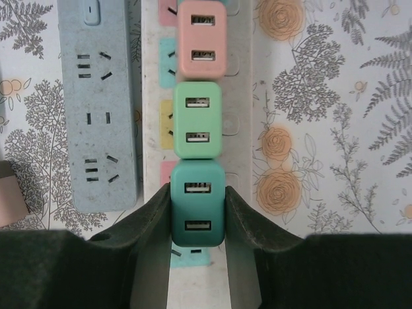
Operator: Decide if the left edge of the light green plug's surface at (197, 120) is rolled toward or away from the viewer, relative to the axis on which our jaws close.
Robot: toward
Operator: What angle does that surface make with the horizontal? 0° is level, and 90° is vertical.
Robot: 4 deg
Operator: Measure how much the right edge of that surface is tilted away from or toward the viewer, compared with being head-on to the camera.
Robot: away by 9 deg
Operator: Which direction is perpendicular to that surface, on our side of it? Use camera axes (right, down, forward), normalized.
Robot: x=0.19, y=0.06, z=-0.98
